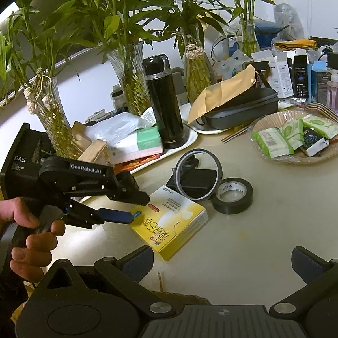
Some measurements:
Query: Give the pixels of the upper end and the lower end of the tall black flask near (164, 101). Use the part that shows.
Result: (156, 55) and (174, 148)
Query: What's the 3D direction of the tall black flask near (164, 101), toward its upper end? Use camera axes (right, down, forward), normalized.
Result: (-0.22, -0.82, -0.53)
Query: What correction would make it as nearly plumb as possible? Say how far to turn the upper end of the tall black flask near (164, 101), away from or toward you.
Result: turn it 1 deg toward me
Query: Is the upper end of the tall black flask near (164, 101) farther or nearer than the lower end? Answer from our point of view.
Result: nearer
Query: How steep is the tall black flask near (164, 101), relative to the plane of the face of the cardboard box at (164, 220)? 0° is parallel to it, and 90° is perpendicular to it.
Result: 86 deg
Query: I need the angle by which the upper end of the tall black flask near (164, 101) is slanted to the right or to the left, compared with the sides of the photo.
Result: 11 deg left
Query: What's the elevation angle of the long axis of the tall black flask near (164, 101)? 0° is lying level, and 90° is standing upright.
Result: 85 deg
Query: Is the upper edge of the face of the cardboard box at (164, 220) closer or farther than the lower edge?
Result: farther
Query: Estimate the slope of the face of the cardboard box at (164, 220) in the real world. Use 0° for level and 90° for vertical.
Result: 0 deg
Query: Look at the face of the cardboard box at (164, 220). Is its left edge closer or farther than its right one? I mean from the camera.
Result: farther
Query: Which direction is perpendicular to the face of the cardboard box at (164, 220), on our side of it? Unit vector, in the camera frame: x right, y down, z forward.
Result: (-0.29, -0.79, -0.54)
